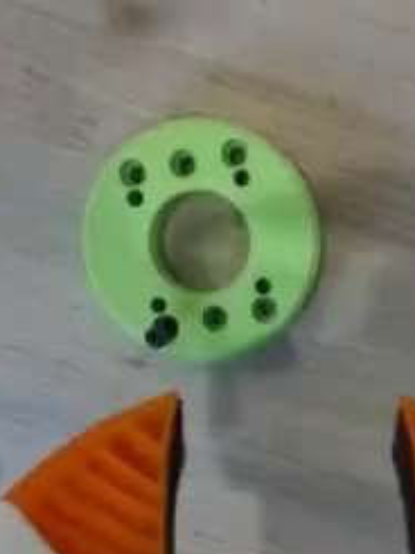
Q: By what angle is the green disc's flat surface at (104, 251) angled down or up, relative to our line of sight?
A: 2° down
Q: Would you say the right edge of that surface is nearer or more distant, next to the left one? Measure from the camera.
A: Nearer
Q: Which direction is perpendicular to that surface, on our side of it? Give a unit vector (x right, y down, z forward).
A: x=-0.15, y=0.07, z=-0.99
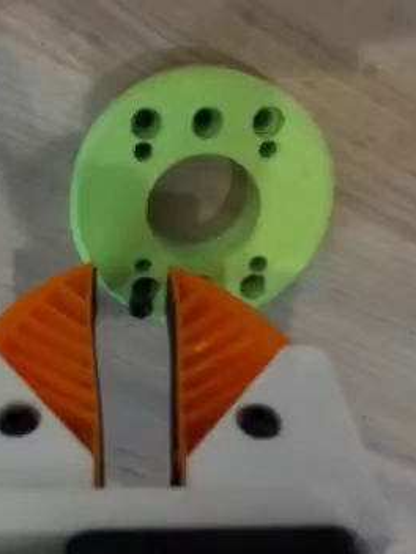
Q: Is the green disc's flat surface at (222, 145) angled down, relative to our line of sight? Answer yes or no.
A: Yes
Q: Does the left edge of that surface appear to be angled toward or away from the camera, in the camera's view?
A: Toward the camera
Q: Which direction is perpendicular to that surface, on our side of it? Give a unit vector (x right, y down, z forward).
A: x=0.18, y=0.41, z=-0.90
